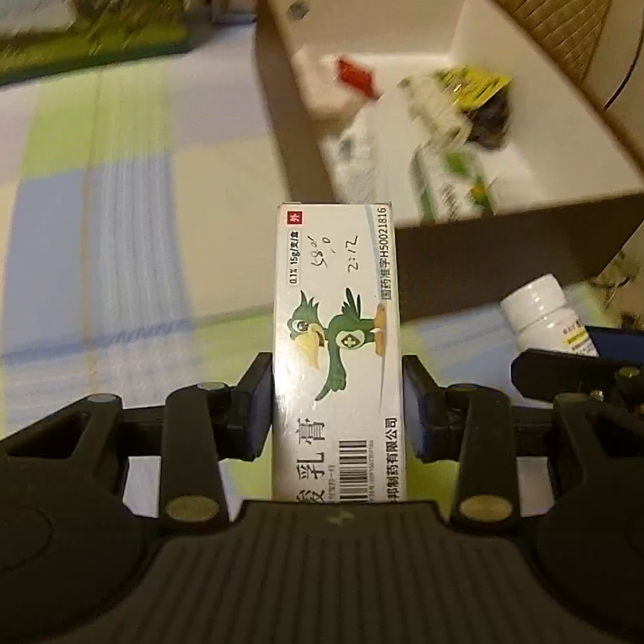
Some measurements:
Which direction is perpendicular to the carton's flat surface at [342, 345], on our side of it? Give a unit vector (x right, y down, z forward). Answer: (0.01, -0.26, -0.97)
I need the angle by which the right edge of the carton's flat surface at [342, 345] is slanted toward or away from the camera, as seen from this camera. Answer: away by 3 degrees
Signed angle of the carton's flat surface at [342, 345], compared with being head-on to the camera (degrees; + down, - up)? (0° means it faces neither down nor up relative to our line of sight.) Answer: -12
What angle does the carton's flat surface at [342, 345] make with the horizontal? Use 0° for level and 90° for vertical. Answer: 14 degrees
